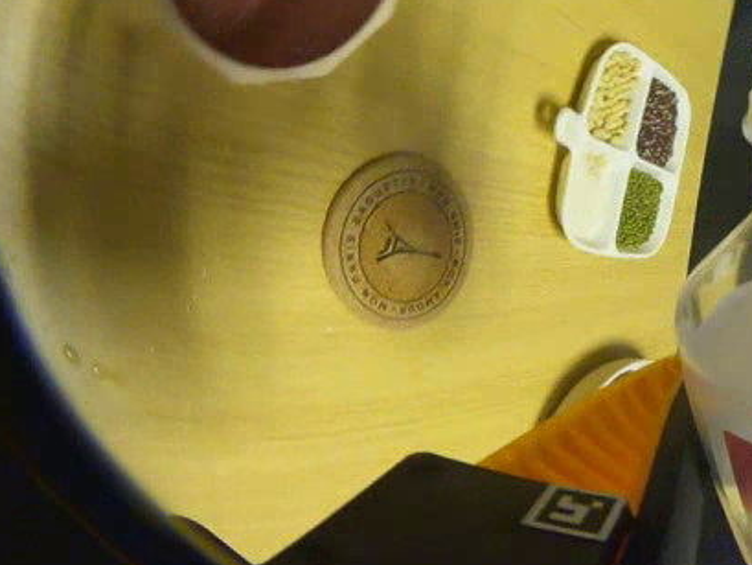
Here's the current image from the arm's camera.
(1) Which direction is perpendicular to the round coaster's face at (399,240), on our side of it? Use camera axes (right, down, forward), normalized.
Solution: [0.60, 0.18, -0.78]
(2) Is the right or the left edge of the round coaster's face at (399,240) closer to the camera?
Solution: the left edge
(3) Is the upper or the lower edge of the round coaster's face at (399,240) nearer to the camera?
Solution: the upper edge
